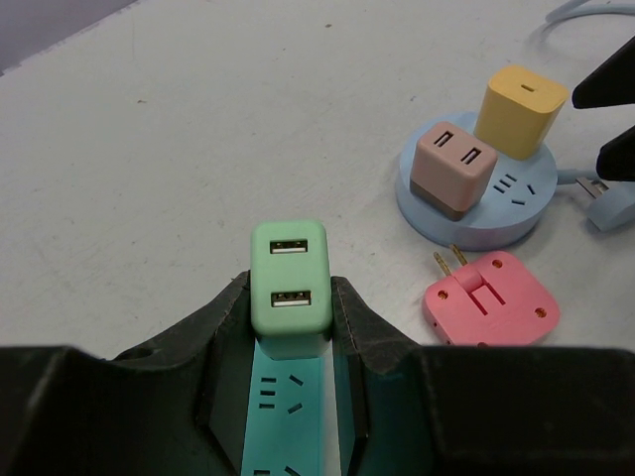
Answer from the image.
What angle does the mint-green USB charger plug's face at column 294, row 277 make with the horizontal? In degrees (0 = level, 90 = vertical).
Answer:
8 deg.
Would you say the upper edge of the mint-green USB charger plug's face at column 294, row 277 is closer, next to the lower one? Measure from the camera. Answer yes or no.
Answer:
No.
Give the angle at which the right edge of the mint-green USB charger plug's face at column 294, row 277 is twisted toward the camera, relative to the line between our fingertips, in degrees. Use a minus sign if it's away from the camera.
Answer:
-1
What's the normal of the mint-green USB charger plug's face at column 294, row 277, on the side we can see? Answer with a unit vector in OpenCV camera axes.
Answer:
(0.02, -0.46, -0.89)
